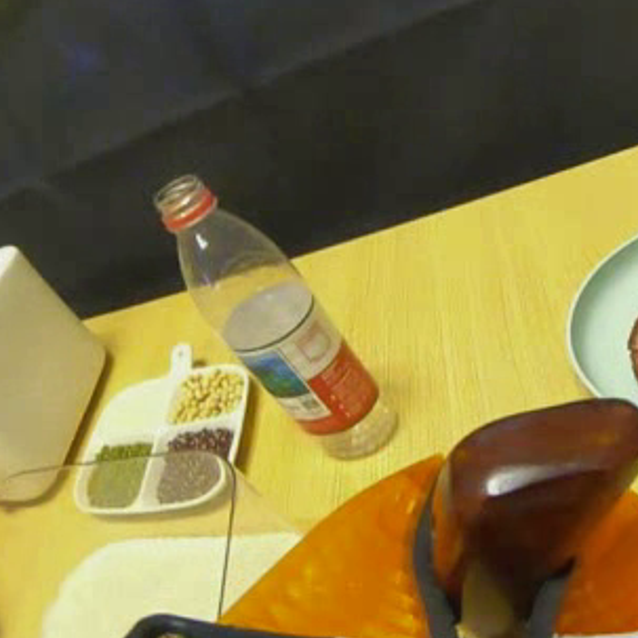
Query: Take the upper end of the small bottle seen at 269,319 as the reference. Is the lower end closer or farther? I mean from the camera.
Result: farther
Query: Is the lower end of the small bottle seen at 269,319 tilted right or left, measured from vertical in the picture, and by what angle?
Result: right by 38°
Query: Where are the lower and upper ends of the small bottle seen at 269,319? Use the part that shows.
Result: 377,449 and 171,182
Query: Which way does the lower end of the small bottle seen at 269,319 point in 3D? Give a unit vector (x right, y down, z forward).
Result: x=0.50, y=0.77, z=0.41
